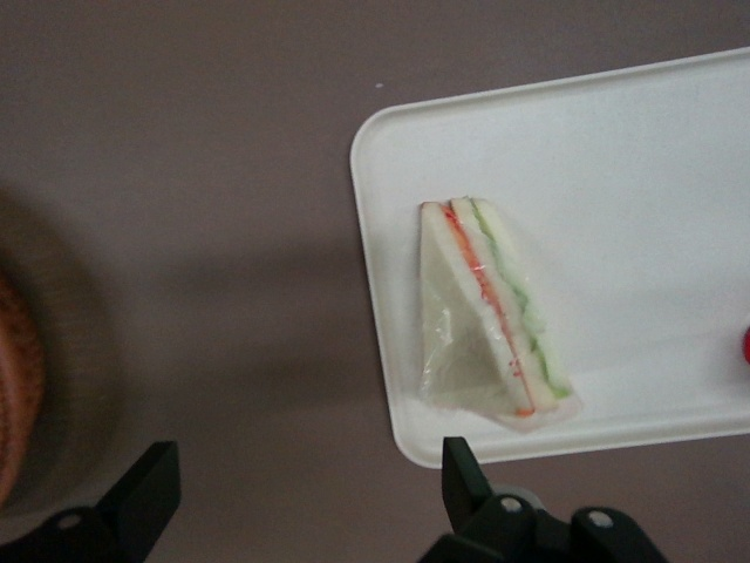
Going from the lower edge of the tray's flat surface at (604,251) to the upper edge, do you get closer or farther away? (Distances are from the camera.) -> Closer.
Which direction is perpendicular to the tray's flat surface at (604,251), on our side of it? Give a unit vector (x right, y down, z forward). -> x=-0.03, y=0.19, z=-0.98
